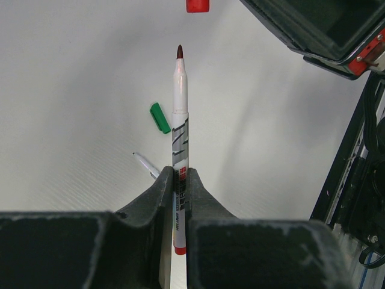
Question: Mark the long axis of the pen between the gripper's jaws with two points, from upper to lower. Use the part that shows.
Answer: (181,45) and (178,255)

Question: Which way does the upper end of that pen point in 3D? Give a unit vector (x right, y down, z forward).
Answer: (0.03, -0.99, -0.16)

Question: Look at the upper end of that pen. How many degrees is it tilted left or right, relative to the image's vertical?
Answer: Right by 1°.

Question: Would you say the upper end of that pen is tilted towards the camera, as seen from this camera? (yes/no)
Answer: Yes.

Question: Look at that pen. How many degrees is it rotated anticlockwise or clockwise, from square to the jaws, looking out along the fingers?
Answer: Clockwise by 2°.

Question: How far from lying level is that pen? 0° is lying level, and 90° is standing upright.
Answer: 25°.

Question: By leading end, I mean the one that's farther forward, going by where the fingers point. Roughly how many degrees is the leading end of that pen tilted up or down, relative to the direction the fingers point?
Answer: Up by 50°.

